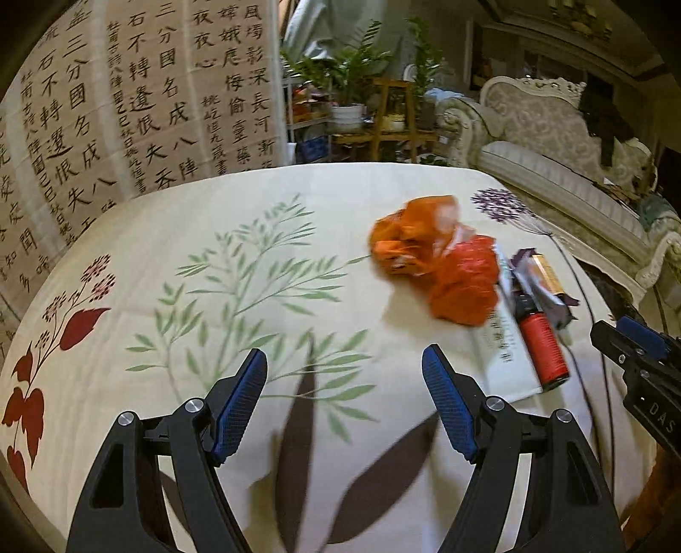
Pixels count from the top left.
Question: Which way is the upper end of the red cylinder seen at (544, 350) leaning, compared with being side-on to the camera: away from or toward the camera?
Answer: Away

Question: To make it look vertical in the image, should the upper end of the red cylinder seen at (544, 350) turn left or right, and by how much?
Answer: Turn it 19° right

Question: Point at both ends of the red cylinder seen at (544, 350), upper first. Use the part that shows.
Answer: (530, 314) and (555, 387)

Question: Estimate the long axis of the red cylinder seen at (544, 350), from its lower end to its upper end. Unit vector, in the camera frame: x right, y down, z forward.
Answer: (0.04, -0.71, 0.70)

